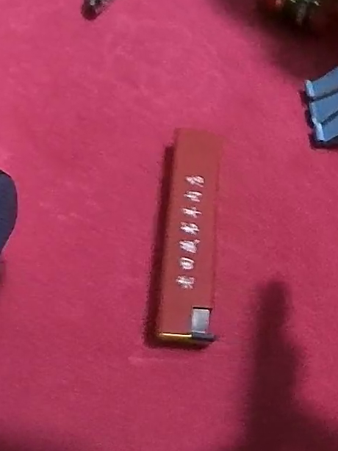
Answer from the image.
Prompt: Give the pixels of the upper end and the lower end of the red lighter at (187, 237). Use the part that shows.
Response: (193, 129) and (181, 345)

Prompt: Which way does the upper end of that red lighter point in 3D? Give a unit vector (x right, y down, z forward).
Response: [0.07, -0.92, 0.38]

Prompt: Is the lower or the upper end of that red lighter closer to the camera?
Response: lower

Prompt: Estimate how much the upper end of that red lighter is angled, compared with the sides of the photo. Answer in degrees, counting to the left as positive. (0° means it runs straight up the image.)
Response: -3

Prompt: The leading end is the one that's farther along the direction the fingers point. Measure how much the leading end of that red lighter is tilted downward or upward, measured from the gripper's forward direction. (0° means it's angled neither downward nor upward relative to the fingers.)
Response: 31 degrees up

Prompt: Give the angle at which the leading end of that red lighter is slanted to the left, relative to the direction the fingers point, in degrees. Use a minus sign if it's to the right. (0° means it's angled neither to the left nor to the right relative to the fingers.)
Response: -3

